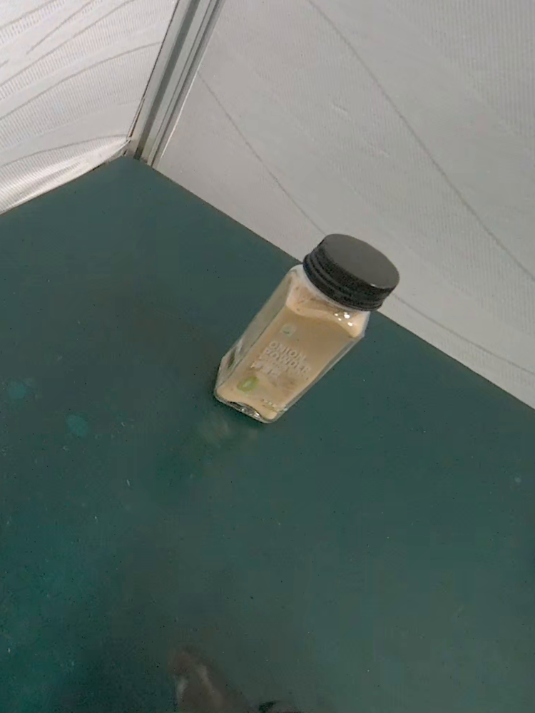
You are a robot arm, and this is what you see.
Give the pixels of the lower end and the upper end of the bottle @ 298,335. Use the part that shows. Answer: 237,413 and 369,244
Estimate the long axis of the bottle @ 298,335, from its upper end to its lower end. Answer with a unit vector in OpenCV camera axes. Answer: (-0.48, 0.70, 0.53)
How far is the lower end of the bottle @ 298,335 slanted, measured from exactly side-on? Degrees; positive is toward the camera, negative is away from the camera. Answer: -30
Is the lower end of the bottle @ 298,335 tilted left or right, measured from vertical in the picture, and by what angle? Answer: 38° left
